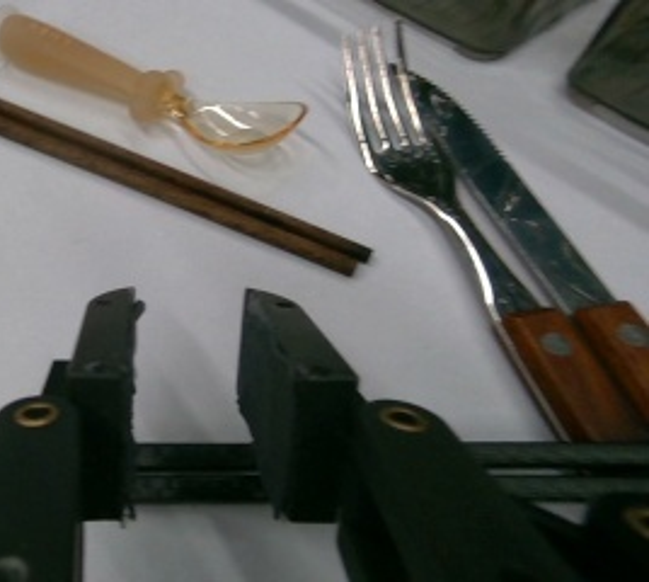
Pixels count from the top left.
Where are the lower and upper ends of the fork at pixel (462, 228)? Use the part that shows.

(609, 446) and (337, 43)

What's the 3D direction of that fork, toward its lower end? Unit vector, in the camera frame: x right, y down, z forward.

x=0.32, y=0.80, z=-0.50

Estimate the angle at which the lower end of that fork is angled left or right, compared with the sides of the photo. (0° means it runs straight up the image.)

right by 34 degrees

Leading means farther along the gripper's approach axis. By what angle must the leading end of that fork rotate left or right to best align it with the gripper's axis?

turn it right by 9 degrees

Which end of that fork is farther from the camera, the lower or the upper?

upper

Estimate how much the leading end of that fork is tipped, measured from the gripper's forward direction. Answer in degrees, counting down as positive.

-36

